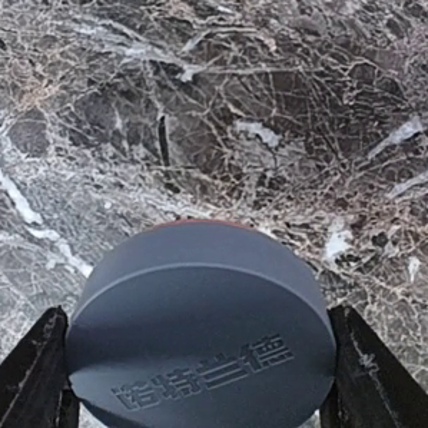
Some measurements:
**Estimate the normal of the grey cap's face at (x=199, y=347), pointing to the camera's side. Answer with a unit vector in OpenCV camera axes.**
[0.01, 0.39, -0.92]

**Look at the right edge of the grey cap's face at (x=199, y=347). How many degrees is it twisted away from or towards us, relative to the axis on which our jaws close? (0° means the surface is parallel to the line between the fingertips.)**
Towards us by 1 degree.

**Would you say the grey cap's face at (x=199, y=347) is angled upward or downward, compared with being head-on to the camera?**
Downward.

